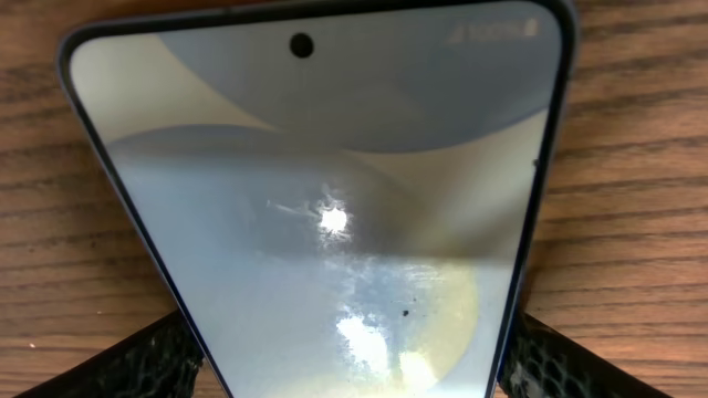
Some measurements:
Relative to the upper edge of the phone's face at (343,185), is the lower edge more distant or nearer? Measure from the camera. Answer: More distant
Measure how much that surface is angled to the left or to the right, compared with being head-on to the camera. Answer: To the left by 4 degrees
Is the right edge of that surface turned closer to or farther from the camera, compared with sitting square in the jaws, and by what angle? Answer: Closer to the camera by 2 degrees
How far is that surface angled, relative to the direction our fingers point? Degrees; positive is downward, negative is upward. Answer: 6
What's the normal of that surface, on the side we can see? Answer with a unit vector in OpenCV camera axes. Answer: [-0.04, 0.53, -0.84]
